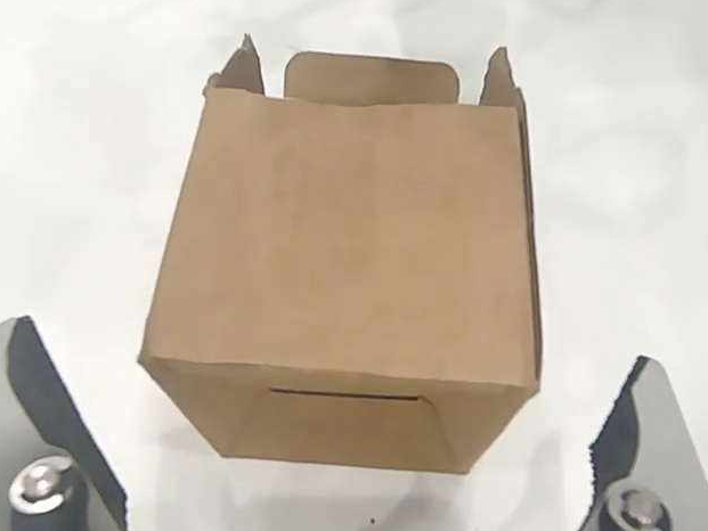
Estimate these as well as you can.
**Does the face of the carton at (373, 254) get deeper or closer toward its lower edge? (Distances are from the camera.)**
Closer

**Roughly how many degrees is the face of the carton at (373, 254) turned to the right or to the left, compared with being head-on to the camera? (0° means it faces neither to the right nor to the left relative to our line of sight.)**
1° left

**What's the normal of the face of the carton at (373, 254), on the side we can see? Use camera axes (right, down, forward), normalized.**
x=-0.04, y=-0.58, z=-0.82

